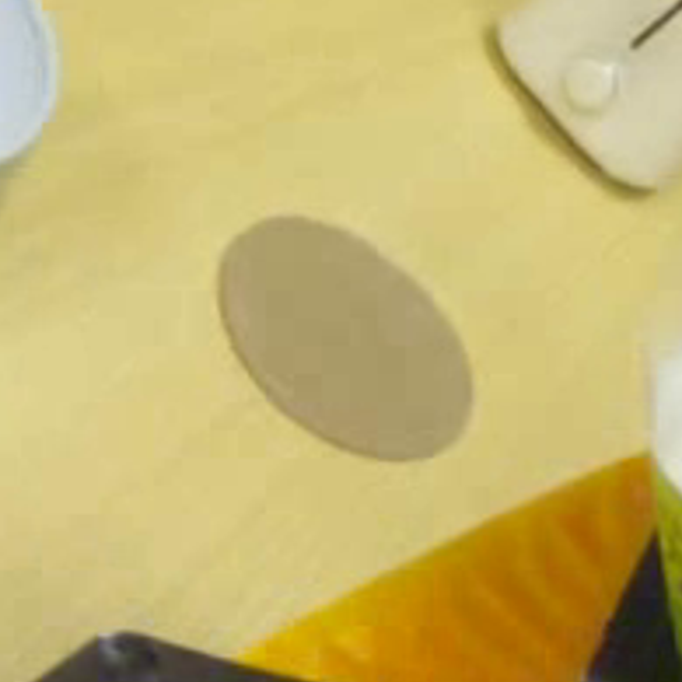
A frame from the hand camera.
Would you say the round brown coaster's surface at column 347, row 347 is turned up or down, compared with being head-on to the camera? up
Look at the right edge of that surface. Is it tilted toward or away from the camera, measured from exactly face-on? away
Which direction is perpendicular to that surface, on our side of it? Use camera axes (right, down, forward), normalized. [0.54, -0.52, -0.67]
